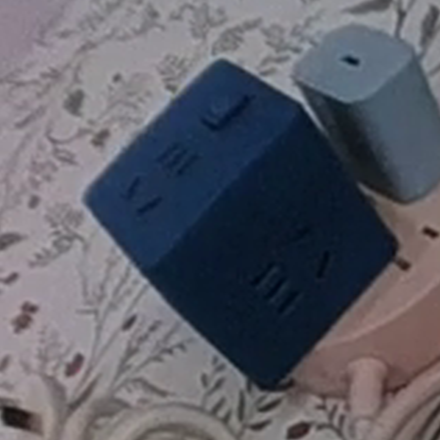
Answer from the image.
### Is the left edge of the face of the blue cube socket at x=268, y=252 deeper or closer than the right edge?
closer

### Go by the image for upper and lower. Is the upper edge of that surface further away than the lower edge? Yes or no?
no

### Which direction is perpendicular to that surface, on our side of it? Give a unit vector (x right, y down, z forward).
(0.42, 0.33, -0.84)

